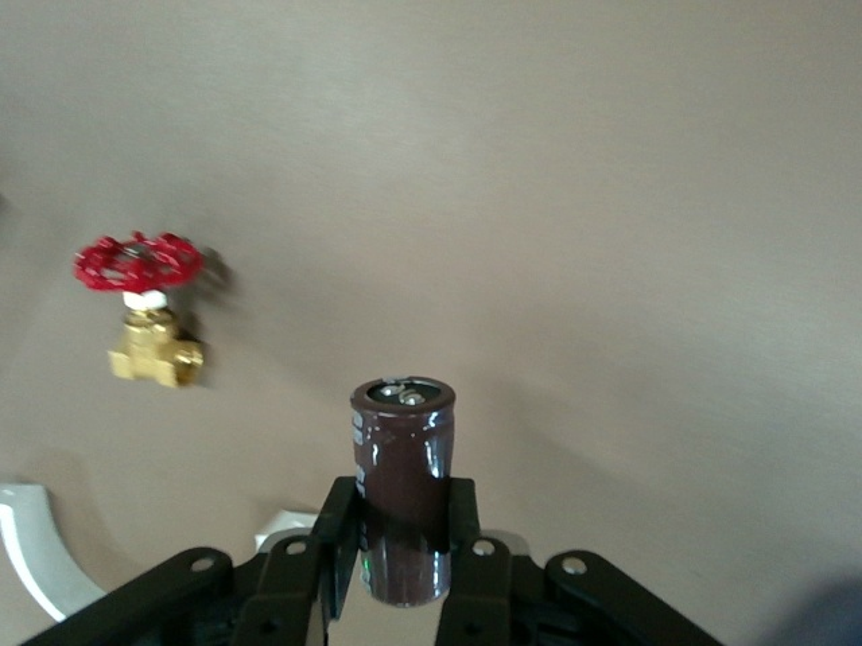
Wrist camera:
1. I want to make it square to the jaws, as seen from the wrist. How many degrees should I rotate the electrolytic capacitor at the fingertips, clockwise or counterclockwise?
0 degrees
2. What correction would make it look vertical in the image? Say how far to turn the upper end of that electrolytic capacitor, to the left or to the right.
Turn it to the right by 3 degrees
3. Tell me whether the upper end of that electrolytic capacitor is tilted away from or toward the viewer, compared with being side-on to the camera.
Toward the viewer
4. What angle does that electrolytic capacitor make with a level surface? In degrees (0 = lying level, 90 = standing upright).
0 degrees
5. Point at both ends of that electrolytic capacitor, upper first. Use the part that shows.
(398,377) and (408,605)
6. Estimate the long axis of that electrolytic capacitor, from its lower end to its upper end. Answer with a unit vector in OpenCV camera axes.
[-0.03, -0.98, -0.18]
